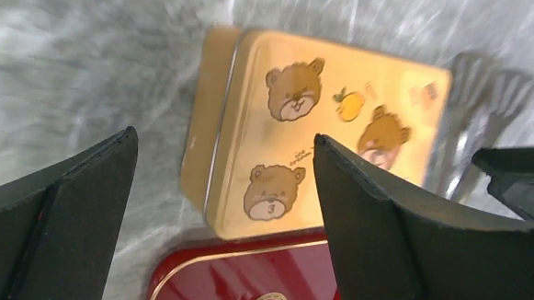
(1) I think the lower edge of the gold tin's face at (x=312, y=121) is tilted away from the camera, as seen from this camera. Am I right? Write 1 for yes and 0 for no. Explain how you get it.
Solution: Normal (right, down, forward): x=0.58, y=0.34, z=-0.74
Result: 1
